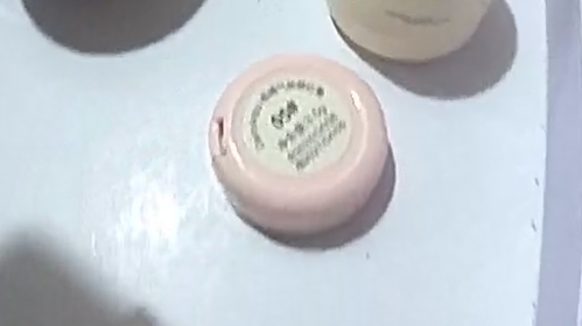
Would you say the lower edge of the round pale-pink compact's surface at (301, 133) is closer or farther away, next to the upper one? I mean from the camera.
Closer.
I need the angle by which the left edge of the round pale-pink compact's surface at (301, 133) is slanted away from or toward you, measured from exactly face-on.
1° toward.
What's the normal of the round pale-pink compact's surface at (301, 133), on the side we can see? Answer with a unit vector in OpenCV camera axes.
[0.01, -0.33, -0.95]
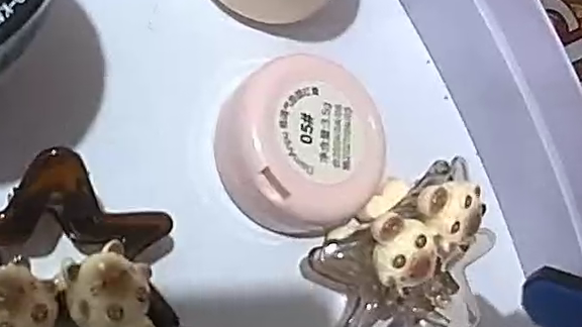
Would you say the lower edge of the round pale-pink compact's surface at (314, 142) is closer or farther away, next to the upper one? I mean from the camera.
Closer.
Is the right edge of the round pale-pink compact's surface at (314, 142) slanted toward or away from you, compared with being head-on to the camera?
Away.
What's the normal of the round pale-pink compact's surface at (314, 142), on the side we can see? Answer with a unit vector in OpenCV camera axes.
[0.47, -0.21, -0.86]
